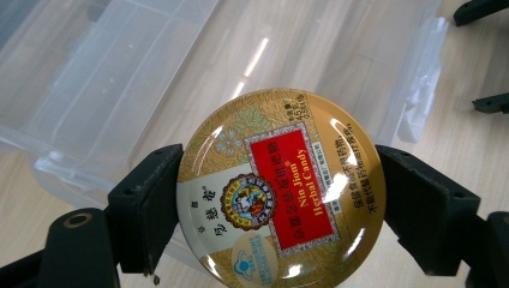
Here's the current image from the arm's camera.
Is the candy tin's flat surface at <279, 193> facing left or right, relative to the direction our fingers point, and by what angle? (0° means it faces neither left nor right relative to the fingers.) 0°
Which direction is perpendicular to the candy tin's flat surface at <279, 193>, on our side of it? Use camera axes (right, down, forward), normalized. [0.00, -0.05, -1.00]
